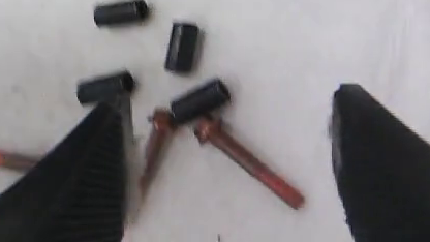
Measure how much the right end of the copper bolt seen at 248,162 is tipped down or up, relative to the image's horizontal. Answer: Down by 39 degrees
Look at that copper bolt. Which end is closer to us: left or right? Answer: The right end
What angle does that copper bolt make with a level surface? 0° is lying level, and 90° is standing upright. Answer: 1 degree
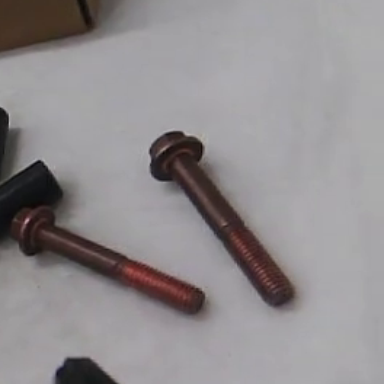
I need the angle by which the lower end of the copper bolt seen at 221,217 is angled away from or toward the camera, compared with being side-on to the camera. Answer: Toward the camera by 32 degrees
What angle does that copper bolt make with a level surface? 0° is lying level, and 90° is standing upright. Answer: 3 degrees
